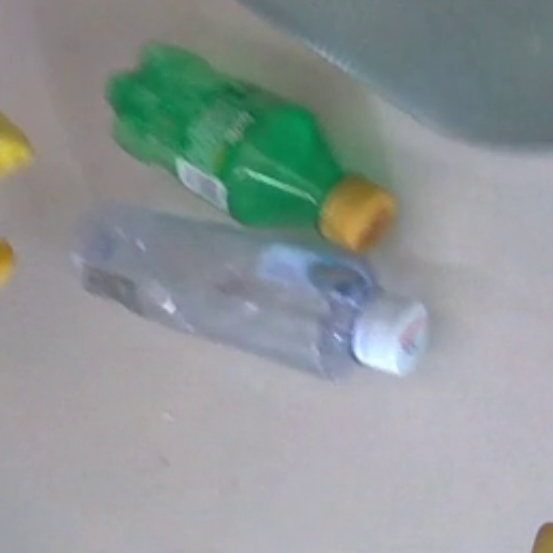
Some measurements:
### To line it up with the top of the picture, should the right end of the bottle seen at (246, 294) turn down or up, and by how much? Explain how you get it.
Ends: right (423, 351); left (76, 240)
Result: turn it 18 degrees up

